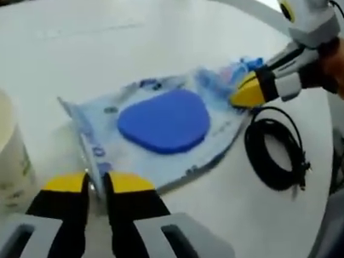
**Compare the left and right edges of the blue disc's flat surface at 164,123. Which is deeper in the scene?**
the right edge

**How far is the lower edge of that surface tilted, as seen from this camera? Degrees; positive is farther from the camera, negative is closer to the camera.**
-44

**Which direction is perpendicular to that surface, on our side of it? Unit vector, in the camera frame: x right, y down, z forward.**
[0.27, -0.65, -0.71]

